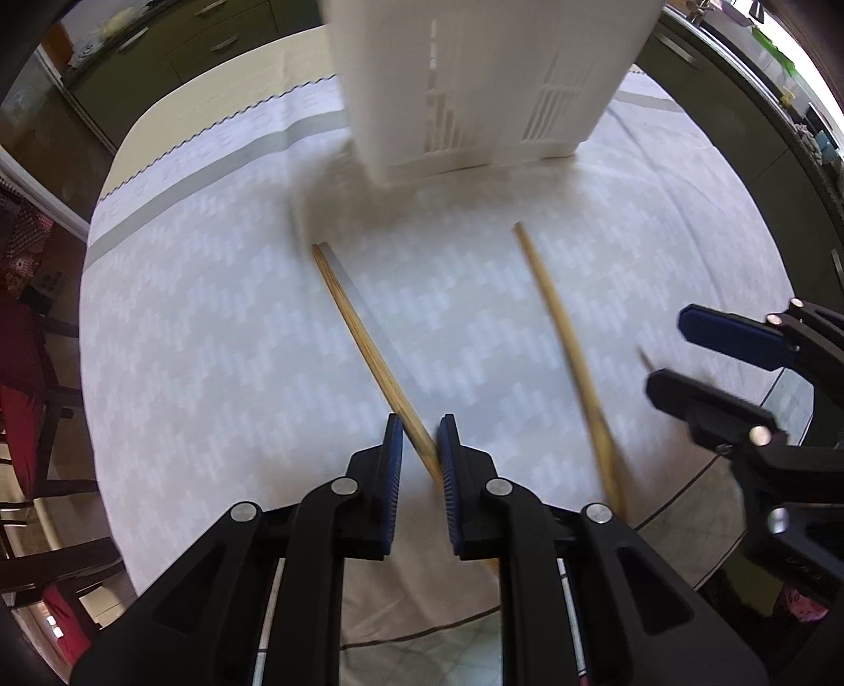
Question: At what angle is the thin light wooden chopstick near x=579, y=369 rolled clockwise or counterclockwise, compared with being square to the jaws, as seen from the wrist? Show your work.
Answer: Ends: upper x=515, y=223; lower x=620, y=521
Axis, lower to upper (right, down, forward): [-0.32, -0.93, 0.19]
Fingers: [-0.02, -0.25, 0.97]
Result: Counterclockwise by 21°.

